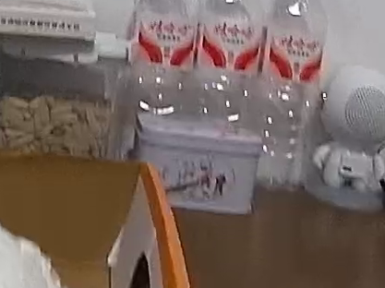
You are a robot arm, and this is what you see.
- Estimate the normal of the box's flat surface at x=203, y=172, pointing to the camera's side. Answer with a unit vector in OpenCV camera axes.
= (0.22, 0.15, -0.96)
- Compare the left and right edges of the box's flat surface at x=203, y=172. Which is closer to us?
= Left
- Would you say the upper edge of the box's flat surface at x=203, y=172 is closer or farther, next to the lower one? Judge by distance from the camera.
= Closer
